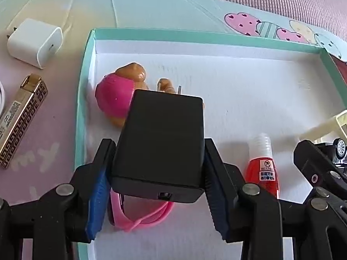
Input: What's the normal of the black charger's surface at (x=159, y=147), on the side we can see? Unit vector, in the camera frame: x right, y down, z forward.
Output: (0.13, -0.51, -0.85)
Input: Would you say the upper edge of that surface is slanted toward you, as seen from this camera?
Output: no
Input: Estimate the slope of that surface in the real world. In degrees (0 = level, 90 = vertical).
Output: 7 deg
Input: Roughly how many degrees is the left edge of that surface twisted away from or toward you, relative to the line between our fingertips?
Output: 3 deg toward
